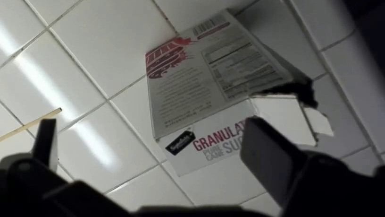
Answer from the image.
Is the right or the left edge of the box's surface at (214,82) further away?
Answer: Left
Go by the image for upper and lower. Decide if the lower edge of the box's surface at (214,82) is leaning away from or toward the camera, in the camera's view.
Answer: Toward
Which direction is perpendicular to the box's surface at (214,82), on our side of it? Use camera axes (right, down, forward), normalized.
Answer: x=-0.43, y=-0.72, z=-0.54
